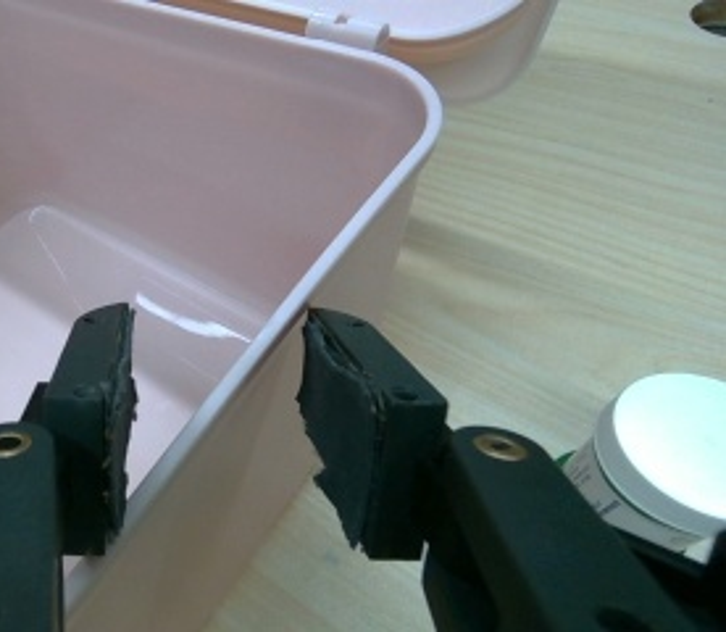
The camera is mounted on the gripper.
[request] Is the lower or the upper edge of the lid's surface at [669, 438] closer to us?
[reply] lower
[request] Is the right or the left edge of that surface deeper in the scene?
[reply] right
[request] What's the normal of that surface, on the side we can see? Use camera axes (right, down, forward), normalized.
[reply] [0.07, -0.59, -0.80]
